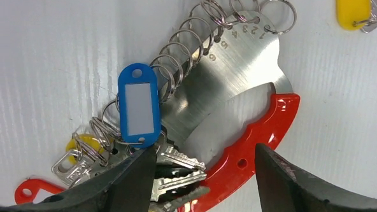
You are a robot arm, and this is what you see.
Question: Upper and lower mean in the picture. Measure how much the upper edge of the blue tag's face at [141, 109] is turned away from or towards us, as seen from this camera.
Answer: 3 degrees away from us

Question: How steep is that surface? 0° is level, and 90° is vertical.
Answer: 16 degrees

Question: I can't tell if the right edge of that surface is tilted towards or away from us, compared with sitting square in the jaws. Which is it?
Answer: away from us

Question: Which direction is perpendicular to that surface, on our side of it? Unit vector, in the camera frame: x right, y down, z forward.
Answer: (0.16, -0.07, -0.98)

